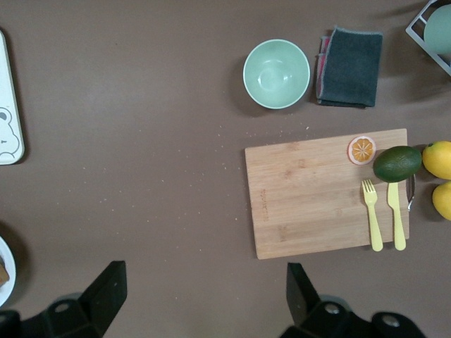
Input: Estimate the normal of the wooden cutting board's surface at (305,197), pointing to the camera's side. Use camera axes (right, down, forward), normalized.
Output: x=0.01, y=0.15, z=-0.99
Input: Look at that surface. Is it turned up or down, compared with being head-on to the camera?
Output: down
